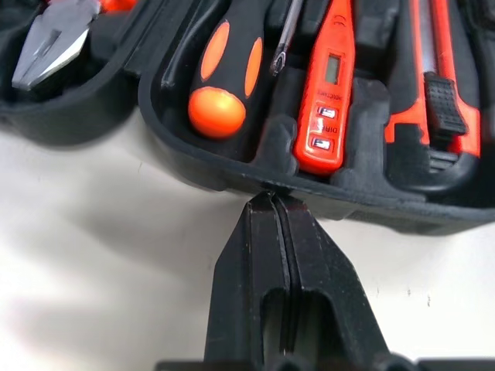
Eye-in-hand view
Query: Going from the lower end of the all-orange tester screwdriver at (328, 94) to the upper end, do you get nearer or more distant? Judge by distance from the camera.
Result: more distant
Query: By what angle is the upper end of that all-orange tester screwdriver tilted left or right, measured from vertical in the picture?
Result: 8 deg right
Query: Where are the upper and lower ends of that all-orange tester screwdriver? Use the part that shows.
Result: (341, 0) and (316, 174)
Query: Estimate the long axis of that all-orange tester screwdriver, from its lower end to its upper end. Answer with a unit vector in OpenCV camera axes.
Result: x=0.22, y=-0.89, z=0.40
